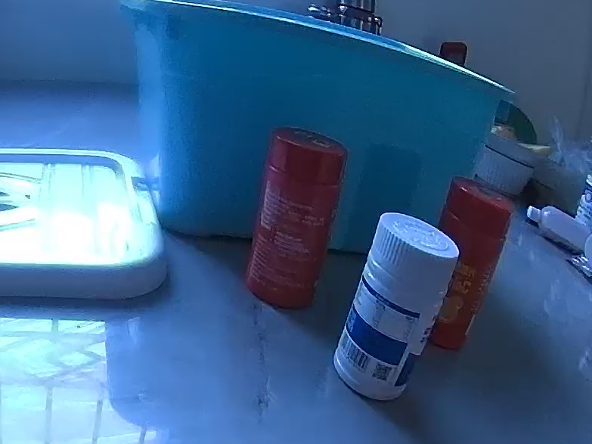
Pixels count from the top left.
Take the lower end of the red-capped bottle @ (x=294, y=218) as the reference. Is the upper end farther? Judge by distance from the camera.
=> nope
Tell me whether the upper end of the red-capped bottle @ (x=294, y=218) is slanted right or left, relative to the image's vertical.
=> right
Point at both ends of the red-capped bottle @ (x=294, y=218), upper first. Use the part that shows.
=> (x=307, y=130) and (x=276, y=305)
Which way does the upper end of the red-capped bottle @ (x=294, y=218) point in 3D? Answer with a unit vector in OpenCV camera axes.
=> [0.21, -0.93, -0.31]
